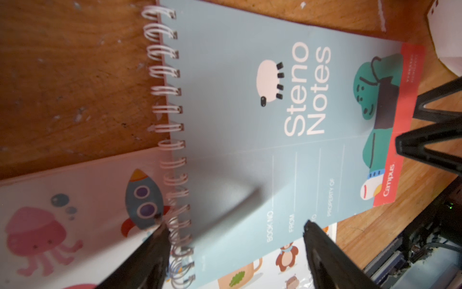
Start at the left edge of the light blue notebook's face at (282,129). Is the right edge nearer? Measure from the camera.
no
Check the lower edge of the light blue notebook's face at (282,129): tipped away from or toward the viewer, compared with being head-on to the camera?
away from the viewer
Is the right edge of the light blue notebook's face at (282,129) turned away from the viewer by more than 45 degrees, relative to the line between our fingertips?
no
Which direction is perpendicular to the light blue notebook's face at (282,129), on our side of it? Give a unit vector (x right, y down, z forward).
x=0.34, y=0.20, z=-0.92
